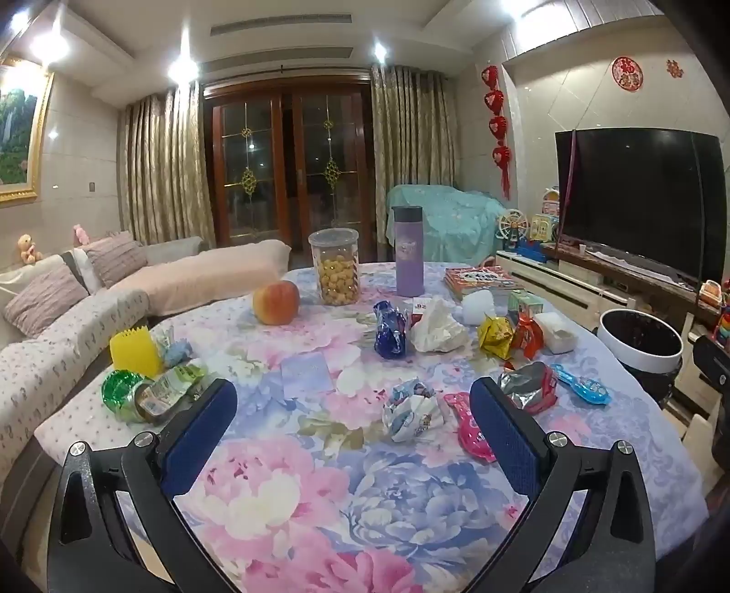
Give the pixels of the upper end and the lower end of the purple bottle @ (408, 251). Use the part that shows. (408, 206) and (408, 296)
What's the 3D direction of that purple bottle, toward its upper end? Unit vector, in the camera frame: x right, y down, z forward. x=-0.03, y=-0.94, z=-0.33
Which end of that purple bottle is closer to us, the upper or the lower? Upper
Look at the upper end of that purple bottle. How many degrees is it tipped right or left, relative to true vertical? 1 degree right
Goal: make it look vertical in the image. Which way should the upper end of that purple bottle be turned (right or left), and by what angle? 0 degrees
